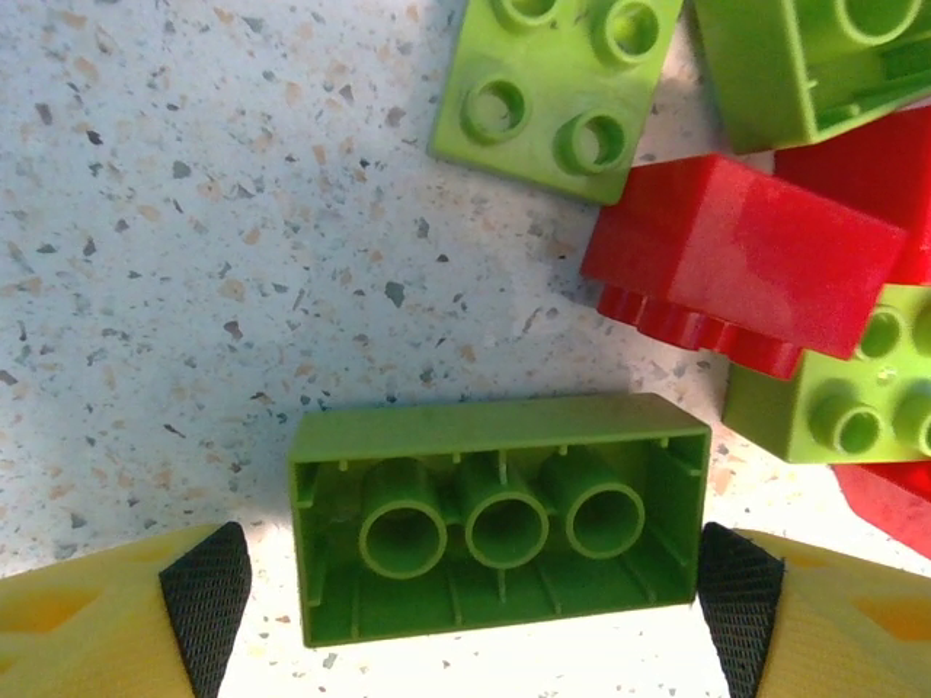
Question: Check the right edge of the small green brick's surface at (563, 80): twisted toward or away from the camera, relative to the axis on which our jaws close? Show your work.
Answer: Normal (right, down, forward): [0.12, 0.21, -0.97]
Line between the fingertips: [1.00, 0.00, -0.02]
Result: Away from the camera.

